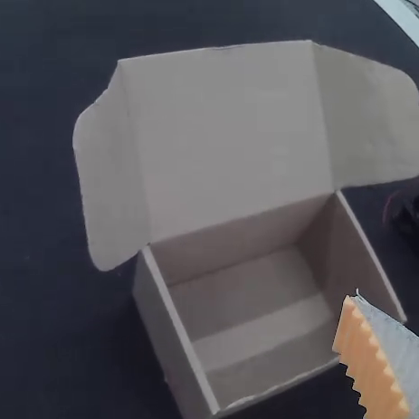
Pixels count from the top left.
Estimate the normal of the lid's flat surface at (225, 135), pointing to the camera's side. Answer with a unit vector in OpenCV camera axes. x=0.39, y=0.12, z=-0.91
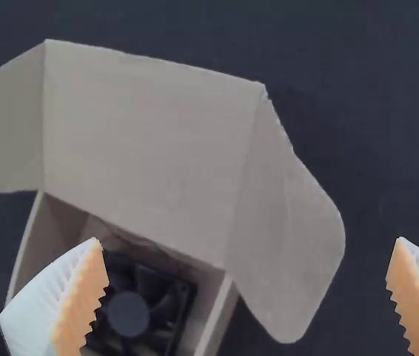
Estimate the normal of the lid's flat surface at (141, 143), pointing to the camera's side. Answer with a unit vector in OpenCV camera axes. x=-0.36, y=0.39, z=-0.85
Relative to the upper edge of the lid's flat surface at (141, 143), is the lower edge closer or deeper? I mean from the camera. deeper
